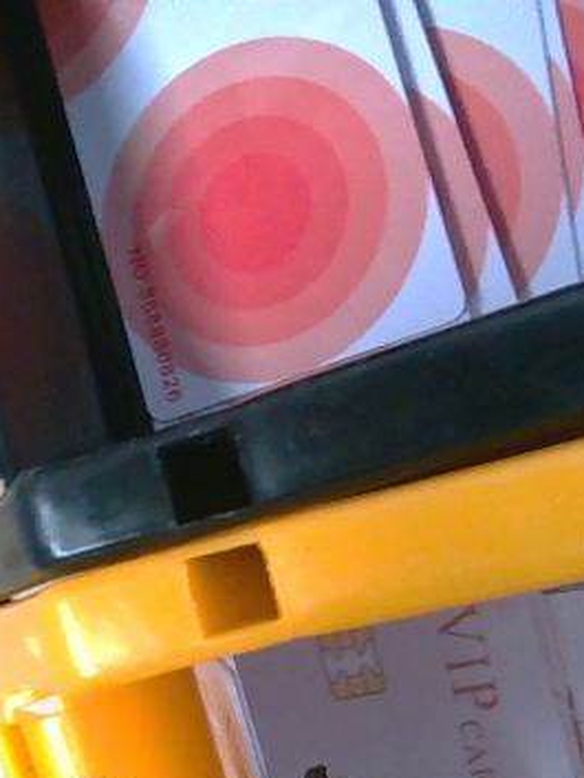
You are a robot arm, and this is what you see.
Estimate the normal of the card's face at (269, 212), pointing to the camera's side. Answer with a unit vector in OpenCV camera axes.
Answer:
[-0.16, -0.08, -0.98]
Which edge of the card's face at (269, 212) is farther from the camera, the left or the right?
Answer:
the left edge
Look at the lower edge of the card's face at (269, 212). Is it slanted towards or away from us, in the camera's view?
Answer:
towards us
